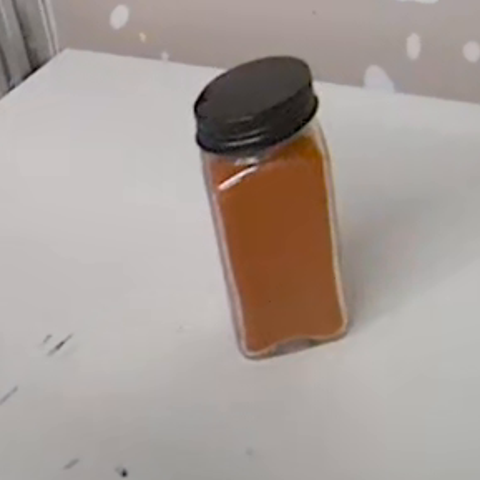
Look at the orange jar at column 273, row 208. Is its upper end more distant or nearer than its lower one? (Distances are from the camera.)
Nearer.
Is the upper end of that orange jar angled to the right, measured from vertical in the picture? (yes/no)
No.
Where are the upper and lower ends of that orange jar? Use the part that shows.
column 250, row 63 and column 294, row 349
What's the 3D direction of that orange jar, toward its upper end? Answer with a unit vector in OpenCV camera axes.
(-0.19, -0.84, -0.50)
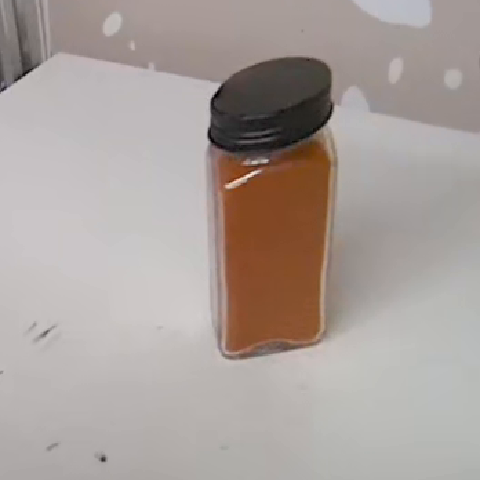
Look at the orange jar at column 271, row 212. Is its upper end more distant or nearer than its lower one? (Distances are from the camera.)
Nearer.
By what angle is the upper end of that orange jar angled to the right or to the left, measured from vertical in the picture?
To the right by 2 degrees.
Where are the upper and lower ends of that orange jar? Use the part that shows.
column 276, row 58 and column 266, row 354
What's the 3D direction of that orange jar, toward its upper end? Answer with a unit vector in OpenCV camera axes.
(-0.06, -0.87, -0.49)
